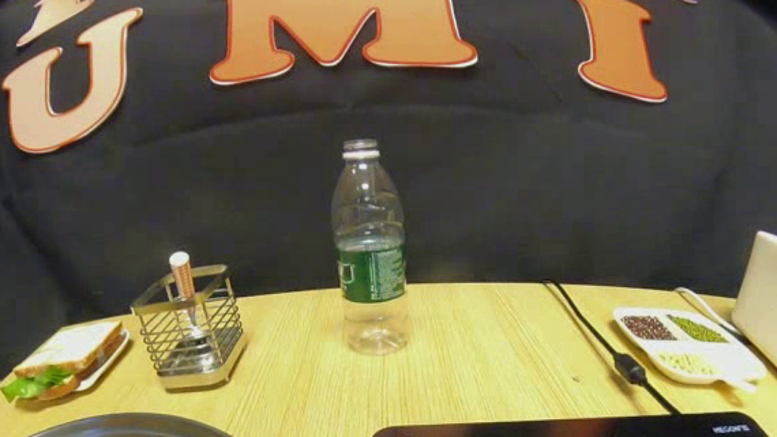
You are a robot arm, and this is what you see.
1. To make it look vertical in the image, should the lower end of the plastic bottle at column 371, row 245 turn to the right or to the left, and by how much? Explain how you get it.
Ends: lower column 380, row 354; upper column 360, row 139
Result: Turn it left by 5 deg.
